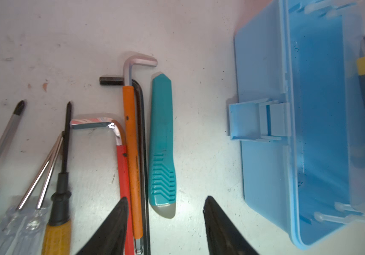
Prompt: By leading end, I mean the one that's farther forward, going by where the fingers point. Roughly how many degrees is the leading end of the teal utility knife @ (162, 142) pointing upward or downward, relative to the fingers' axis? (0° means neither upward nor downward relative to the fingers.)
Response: 60 degrees upward

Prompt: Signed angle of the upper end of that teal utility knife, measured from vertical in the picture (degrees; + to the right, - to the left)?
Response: 0

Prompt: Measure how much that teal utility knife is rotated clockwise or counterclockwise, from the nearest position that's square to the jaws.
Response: 1 degree clockwise

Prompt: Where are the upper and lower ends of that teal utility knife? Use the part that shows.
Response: (162, 73) and (161, 218)

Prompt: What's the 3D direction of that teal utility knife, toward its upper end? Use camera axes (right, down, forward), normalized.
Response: (0.00, -1.00, 0.04)

